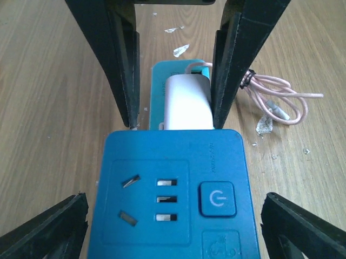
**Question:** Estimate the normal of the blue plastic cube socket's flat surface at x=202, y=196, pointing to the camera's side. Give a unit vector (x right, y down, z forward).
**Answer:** (-0.03, -0.47, -0.88)

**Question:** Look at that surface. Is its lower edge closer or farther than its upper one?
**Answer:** closer

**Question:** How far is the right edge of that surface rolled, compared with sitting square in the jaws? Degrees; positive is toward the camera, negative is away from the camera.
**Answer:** 1

